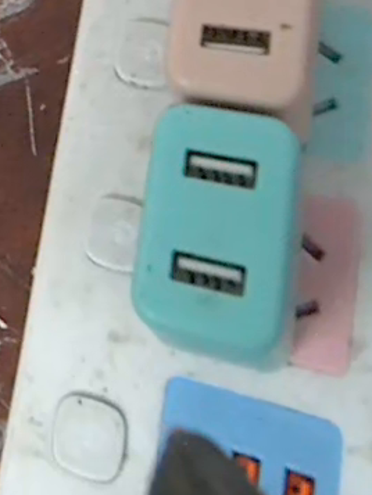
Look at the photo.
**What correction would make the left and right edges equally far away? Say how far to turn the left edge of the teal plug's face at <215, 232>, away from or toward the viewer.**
Turn it toward the viewer by 3°

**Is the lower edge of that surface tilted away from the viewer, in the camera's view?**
No

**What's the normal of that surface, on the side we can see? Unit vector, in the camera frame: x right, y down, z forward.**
x=-0.08, y=-0.14, z=-0.99

